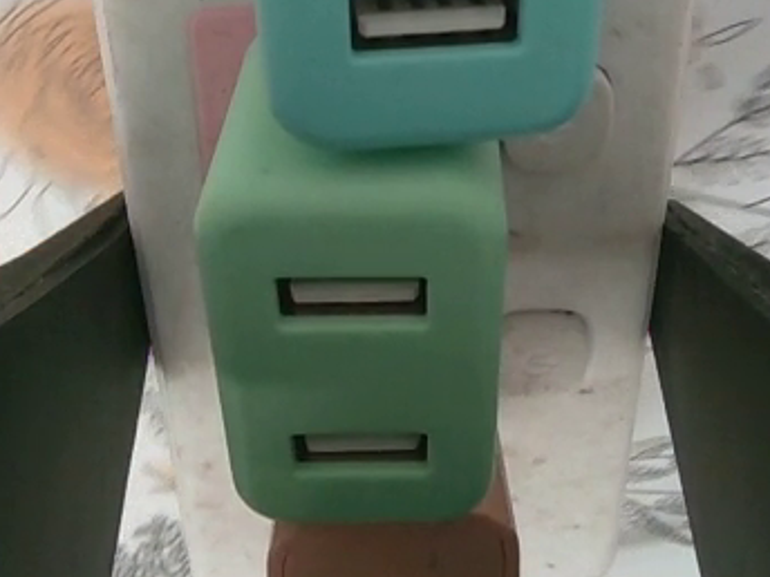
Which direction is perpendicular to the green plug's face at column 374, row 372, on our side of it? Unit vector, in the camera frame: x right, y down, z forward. x=-0.01, y=0.59, z=-0.81
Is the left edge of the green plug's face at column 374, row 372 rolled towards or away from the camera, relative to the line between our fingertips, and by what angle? 1° towards the camera
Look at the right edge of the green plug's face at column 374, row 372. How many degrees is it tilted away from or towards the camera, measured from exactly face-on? 2° towards the camera
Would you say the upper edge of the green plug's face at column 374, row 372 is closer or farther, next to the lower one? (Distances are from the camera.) closer
